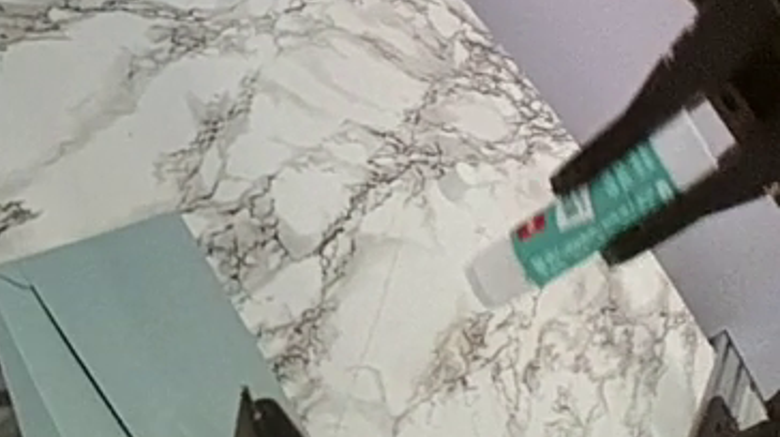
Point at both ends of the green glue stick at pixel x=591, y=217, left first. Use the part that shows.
x=476, y=292 and x=702, y=134
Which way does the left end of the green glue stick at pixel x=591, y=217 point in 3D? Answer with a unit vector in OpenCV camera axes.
(-0.78, 0.51, 0.36)
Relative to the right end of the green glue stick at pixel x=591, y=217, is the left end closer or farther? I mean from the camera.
Farther.
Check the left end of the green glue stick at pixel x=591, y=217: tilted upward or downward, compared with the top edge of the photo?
Downward.
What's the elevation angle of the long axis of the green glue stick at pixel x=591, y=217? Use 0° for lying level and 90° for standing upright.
74°.
